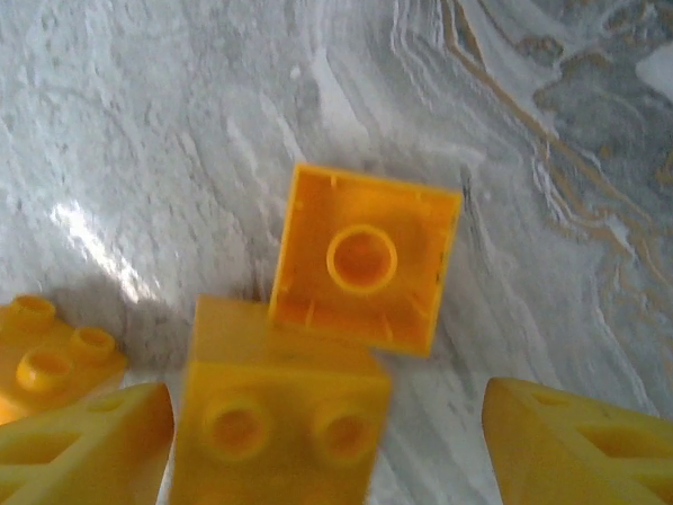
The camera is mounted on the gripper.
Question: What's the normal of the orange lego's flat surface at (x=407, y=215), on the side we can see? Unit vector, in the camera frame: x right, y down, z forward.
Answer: x=-0.03, y=0.26, z=-0.97

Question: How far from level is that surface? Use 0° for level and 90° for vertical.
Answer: 9°.

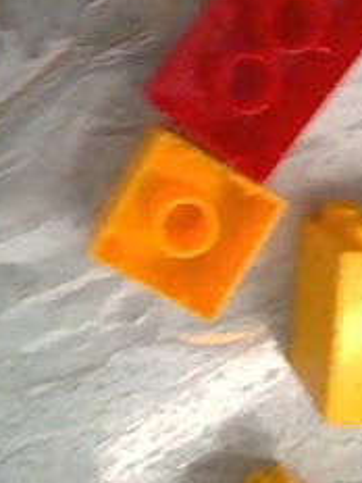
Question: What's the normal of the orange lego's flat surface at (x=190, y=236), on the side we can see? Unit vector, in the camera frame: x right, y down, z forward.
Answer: x=0.12, y=0.23, z=-0.97

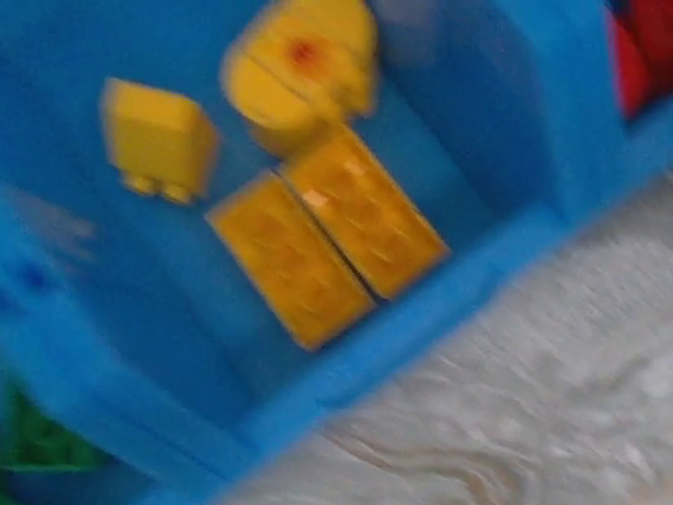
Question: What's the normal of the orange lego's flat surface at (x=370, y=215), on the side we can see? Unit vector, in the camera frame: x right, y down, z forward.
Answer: x=-0.13, y=-0.30, z=-0.94

